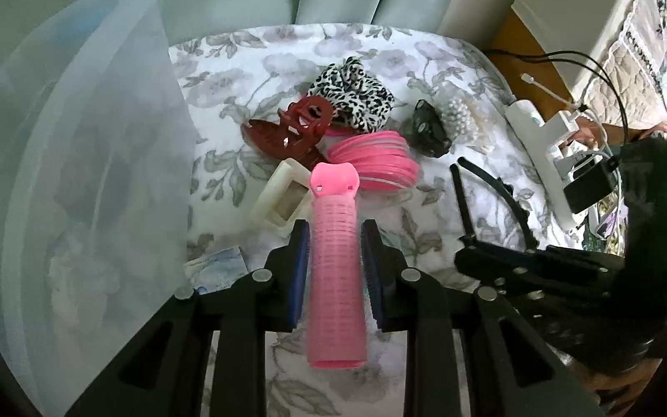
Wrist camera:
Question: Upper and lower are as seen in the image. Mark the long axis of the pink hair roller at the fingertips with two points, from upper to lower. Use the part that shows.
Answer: column 336, row 162 and column 335, row 368

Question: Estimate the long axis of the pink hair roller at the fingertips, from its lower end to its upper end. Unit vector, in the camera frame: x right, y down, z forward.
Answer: (0.01, -0.81, 0.58)

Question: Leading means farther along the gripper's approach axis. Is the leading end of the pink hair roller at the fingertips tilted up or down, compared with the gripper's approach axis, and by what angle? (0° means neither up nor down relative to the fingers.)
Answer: Up by 29°

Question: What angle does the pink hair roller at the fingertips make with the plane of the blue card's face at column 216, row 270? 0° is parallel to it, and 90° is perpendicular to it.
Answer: 19°

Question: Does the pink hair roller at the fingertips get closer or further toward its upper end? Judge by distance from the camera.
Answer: Further

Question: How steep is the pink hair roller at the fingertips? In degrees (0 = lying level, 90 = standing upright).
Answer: 16°

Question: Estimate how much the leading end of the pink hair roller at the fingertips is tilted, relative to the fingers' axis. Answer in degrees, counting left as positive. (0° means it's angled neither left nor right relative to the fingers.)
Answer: -1

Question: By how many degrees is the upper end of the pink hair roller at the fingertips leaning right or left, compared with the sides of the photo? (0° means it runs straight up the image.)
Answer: 0°

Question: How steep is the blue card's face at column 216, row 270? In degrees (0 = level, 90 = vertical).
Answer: 2°

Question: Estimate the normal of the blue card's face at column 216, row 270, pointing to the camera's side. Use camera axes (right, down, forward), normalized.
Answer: (0.10, -0.29, -0.95)

